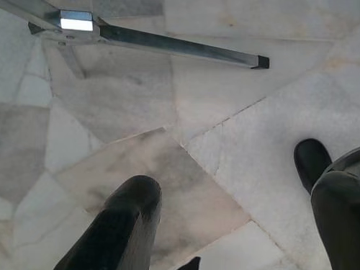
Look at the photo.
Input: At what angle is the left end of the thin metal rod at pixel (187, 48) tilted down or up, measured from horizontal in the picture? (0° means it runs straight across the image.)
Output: 11° up
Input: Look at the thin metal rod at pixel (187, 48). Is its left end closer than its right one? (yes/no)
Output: yes
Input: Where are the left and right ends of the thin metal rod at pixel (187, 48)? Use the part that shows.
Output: (99, 32) and (269, 64)
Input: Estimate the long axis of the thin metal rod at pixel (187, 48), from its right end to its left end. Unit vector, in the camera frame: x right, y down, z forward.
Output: [-0.79, 0.06, -0.61]
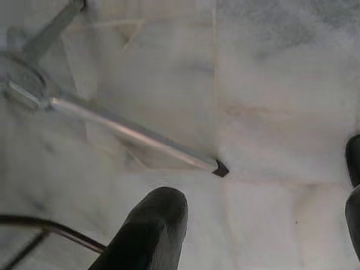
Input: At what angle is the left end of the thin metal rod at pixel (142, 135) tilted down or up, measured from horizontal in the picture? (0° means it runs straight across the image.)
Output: 24° up
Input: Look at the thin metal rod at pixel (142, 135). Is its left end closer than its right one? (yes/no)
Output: yes
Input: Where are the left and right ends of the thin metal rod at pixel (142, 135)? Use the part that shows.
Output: (51, 95) and (218, 169)
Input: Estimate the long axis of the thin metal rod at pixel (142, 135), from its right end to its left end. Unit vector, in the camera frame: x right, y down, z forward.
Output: [-0.77, -0.37, -0.52]
